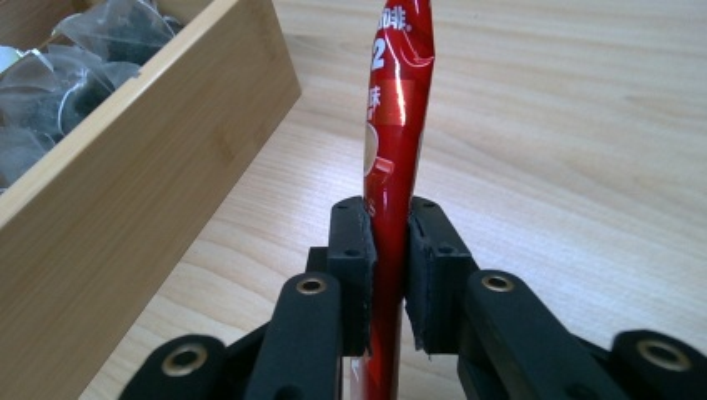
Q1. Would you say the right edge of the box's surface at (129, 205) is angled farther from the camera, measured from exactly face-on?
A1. Yes.

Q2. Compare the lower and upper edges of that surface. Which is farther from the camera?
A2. The lower edge.

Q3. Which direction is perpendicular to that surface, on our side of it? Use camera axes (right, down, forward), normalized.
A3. x=0.89, y=0.28, z=-0.35

